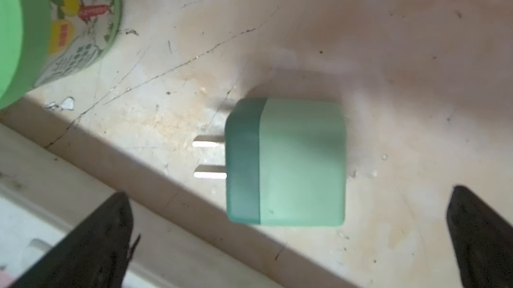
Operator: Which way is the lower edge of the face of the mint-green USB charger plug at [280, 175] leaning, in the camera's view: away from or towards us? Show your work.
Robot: Normal (right, down, forward): (-0.16, 0.44, -0.88)
Result: Away from us.
